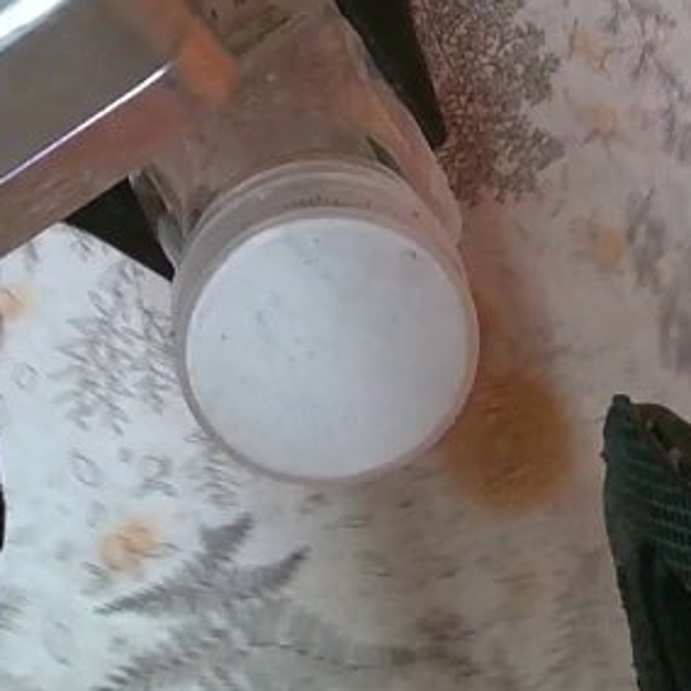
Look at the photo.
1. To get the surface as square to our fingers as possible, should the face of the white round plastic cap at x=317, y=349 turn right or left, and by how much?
turn it left by 2°
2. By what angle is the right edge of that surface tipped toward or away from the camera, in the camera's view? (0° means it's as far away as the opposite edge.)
away by 3°
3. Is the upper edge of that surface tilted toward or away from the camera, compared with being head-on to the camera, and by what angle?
toward by 23°
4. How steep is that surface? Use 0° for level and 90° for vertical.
30°
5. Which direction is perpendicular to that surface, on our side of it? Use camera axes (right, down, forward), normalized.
x=0.08, y=0.39, z=-0.92
